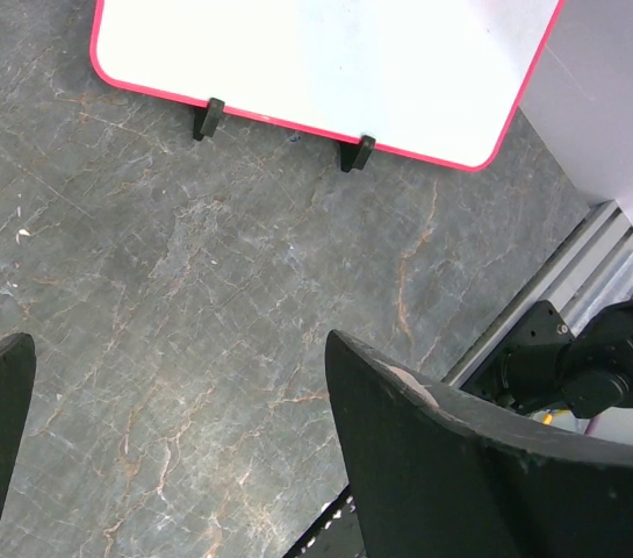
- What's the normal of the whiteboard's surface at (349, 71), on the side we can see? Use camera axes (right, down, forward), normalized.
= x=0.46, y=0.45, z=-0.77
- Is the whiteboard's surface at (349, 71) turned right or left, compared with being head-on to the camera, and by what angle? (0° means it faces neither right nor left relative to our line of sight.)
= right by 31 deg
